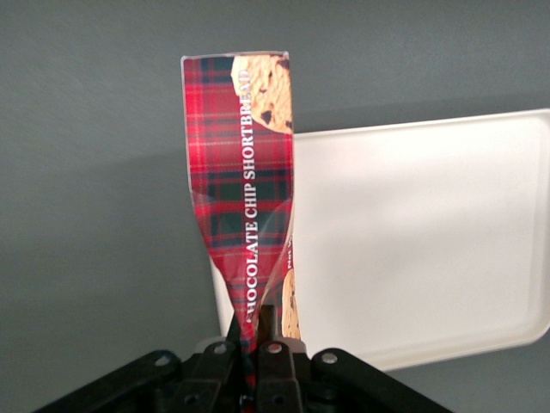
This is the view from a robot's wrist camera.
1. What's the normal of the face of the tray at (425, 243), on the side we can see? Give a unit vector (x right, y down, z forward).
[0.12, 0.18, -0.98]
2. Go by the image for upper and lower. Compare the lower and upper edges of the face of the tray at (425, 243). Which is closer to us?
the upper edge
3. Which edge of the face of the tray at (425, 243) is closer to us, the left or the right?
the left edge
